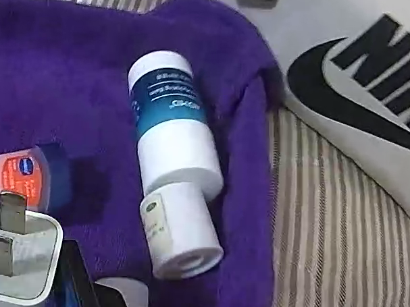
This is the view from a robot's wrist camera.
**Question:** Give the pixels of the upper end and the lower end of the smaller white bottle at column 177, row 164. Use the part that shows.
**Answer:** column 159, row 50 and column 185, row 279

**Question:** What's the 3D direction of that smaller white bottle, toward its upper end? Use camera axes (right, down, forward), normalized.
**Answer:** x=-0.15, y=-0.85, z=0.50

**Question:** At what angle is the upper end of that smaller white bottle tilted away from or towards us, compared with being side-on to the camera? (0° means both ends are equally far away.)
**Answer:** away by 32°

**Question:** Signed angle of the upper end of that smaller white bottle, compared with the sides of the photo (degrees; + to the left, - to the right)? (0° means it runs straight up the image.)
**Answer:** 7

